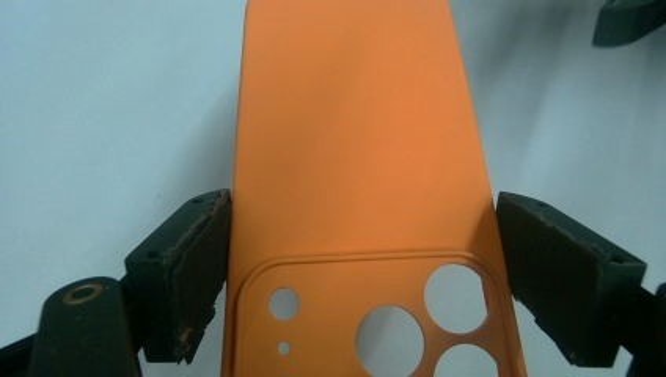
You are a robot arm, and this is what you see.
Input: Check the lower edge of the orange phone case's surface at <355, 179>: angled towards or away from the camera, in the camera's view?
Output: Towards
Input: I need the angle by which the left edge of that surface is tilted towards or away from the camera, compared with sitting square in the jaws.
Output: 1° towards
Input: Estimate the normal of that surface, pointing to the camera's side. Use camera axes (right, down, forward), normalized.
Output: (0.02, -0.34, -0.94)
